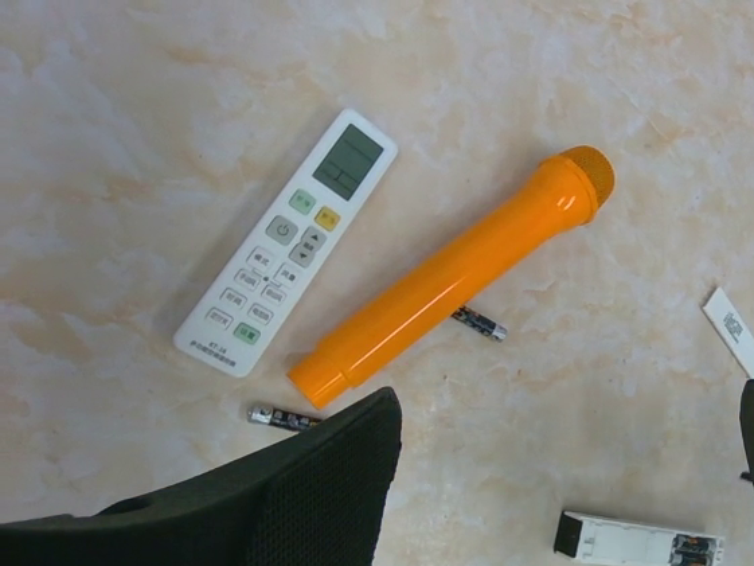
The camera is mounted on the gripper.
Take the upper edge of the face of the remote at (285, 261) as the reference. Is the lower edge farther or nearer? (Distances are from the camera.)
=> Nearer.
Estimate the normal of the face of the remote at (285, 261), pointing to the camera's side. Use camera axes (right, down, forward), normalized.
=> [0.28, -0.12, -0.95]
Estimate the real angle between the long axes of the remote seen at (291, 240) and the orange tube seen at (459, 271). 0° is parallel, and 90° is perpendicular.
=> 23 degrees.
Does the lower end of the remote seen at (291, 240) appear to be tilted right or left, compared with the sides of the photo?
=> Left.
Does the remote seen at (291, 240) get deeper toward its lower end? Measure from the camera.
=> No.
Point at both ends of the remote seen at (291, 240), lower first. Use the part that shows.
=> (209, 365) and (370, 123)
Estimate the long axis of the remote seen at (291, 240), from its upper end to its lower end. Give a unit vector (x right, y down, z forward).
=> [-0.48, 0.84, -0.25]
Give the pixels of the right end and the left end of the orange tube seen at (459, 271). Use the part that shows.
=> (608, 162) and (300, 389)
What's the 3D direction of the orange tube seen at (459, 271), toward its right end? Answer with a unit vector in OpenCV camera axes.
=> [0.78, -0.58, 0.23]
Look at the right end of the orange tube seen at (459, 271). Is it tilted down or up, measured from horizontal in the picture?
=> Up.
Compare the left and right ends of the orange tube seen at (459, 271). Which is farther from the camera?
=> Right.
